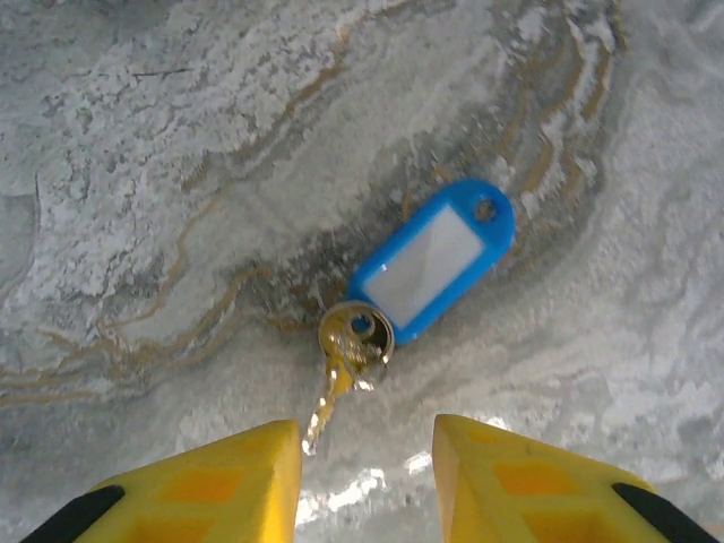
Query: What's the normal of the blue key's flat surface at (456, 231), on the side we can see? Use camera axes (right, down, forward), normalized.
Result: x=0.01, y=0.04, z=-1.00
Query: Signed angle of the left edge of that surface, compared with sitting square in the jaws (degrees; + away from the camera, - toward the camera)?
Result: -1
